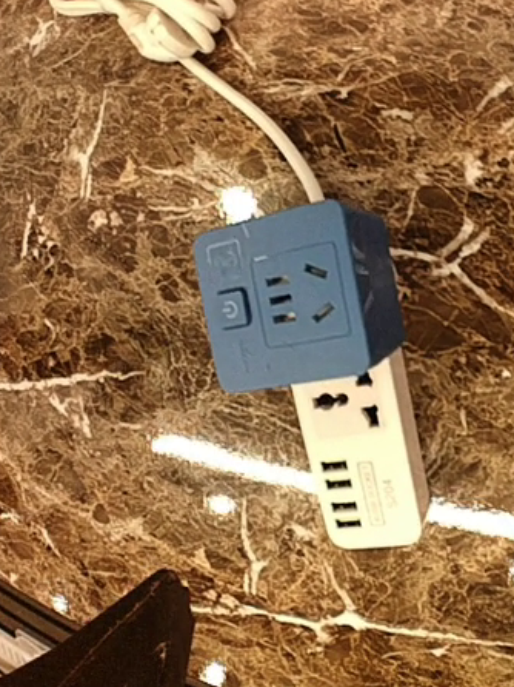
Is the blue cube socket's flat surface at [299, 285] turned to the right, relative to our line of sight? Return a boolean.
False

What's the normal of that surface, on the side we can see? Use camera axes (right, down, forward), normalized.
(-0.44, 0.14, -0.89)

